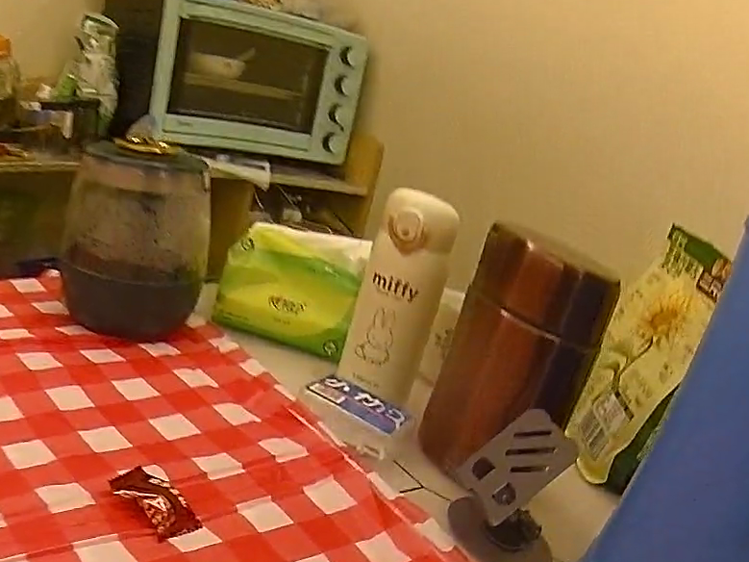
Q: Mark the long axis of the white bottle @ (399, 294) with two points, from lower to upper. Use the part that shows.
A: (373, 397) and (421, 192)
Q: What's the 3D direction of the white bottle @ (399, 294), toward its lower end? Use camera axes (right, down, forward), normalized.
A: x=-0.23, y=0.94, z=0.26
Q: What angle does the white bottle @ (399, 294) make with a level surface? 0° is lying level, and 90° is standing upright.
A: 86 deg
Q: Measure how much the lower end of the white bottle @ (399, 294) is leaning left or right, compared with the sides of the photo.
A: Left by 13 deg
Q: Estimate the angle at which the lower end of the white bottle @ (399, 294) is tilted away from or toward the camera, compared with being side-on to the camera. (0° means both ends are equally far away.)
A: Away from the camera by 16 deg
